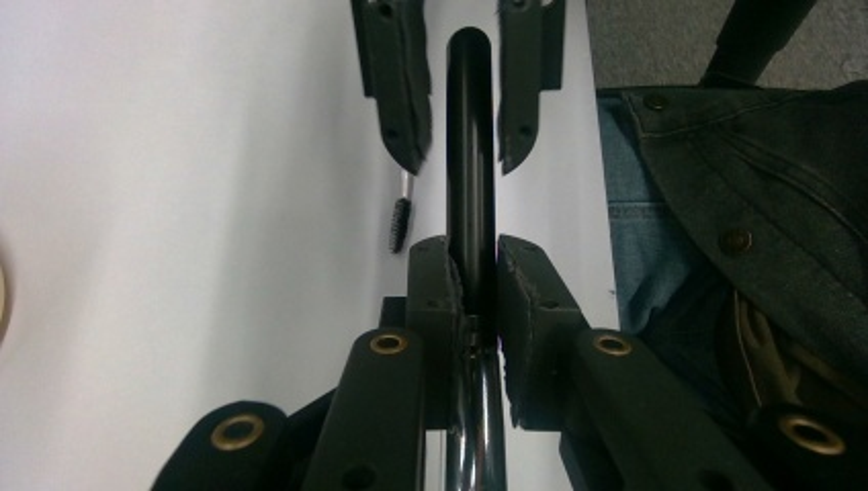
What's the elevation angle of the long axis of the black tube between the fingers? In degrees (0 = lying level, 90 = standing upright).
4 degrees
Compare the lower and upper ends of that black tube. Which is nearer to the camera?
The lower end
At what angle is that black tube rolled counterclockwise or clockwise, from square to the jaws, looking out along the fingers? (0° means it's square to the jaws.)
Counterclockwise by 2 degrees
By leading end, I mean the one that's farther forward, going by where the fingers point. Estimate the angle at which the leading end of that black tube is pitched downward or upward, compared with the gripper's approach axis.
Upward by 61 degrees
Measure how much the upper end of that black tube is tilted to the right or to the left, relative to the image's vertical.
To the left by 3 degrees
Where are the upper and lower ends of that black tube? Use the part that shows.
(464, 29) and (477, 318)
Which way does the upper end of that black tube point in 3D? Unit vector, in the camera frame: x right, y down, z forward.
[-0.03, -0.98, 0.19]
